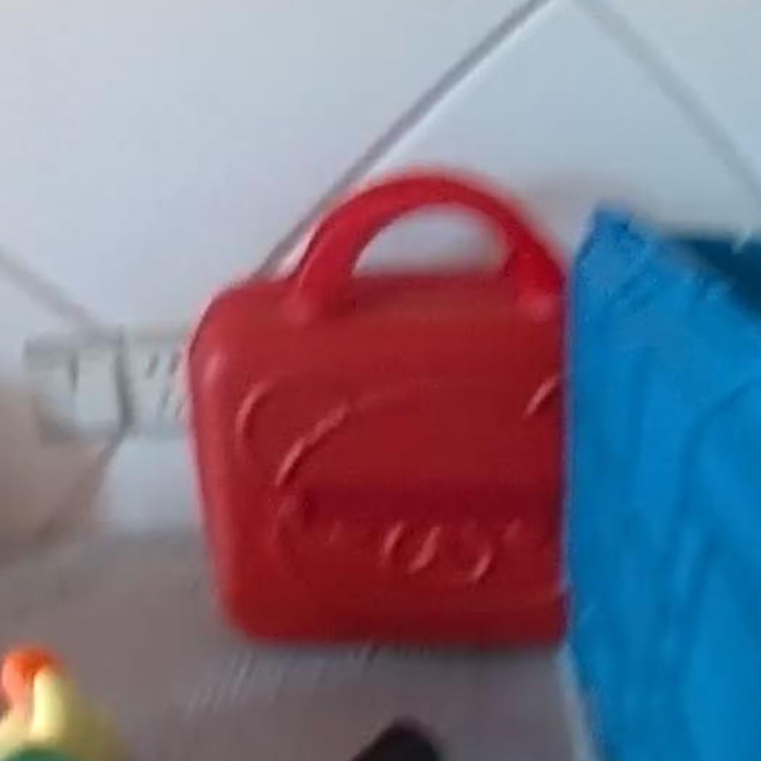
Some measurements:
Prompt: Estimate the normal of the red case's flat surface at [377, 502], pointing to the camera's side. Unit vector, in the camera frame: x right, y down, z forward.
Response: x=-0.04, y=0.34, z=-0.94

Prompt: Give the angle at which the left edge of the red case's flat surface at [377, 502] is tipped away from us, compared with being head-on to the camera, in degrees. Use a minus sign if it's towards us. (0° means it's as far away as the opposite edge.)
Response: 3

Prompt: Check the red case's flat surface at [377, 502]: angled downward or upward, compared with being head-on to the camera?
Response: Downward.

